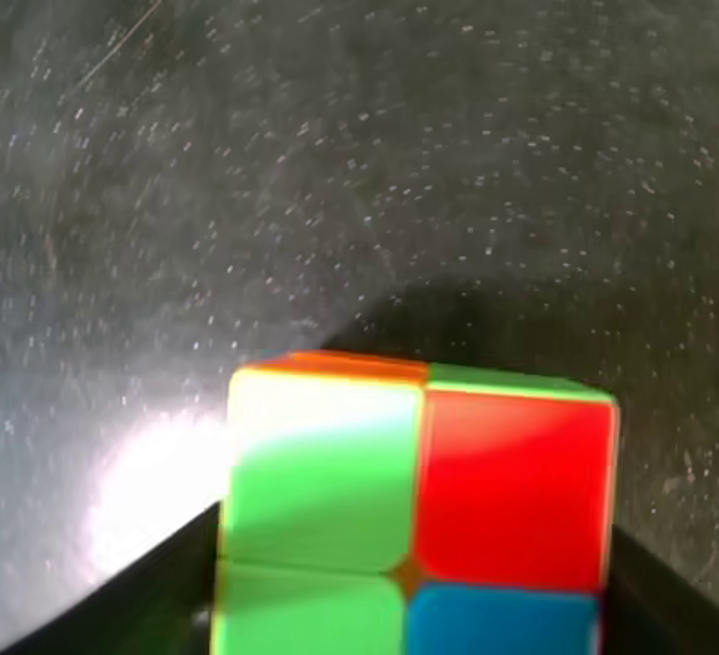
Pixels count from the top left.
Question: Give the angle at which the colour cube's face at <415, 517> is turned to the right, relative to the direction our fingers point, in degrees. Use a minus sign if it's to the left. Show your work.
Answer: Normal (right, down, forward): (-0.11, -0.01, -0.99)
Fingers: (0.08, -0.47, 0.88)
Result: -2

